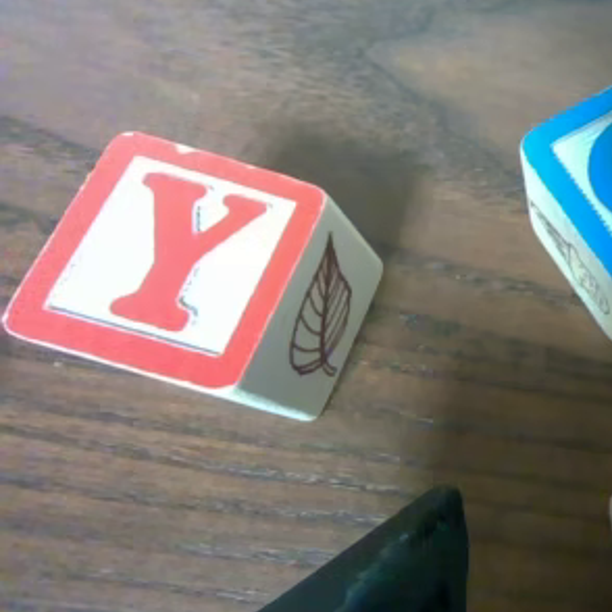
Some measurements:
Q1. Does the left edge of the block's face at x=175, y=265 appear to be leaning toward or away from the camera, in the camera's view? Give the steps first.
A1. Normal (right, down, forward): x=-0.29, y=-0.29, z=-0.91
Result: away from the camera

